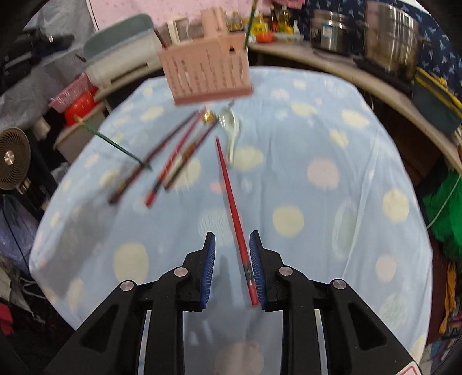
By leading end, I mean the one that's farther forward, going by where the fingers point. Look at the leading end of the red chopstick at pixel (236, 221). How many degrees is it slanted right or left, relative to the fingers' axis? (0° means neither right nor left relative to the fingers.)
Left by 14 degrees
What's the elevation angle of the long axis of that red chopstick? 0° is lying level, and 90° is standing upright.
2 degrees
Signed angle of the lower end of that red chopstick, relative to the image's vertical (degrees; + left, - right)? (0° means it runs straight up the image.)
-13
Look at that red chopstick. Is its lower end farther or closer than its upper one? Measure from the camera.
Closer
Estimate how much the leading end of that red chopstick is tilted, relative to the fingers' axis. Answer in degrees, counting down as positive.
-37
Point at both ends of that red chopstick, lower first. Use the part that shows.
(256, 305) and (216, 136)
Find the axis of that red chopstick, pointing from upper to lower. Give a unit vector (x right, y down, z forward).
x=0.19, y=0.75, z=-0.63
